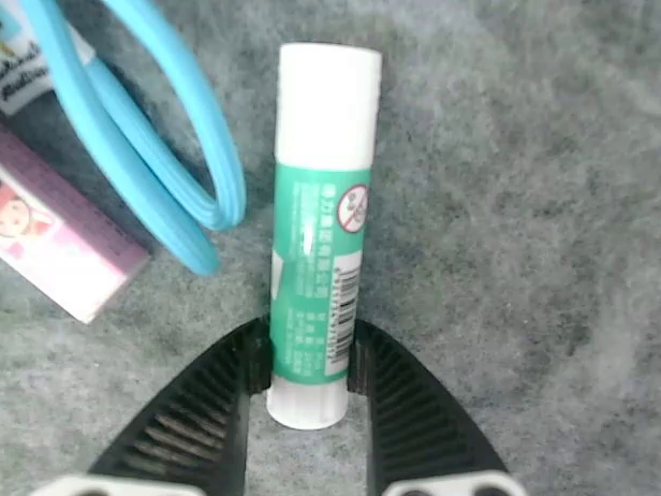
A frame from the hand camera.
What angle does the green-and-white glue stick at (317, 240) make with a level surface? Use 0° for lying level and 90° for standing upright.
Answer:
0 degrees
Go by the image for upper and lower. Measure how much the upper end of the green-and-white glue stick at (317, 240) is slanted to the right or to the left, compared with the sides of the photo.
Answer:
2 degrees to the right
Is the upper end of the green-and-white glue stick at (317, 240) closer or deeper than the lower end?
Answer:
Closer
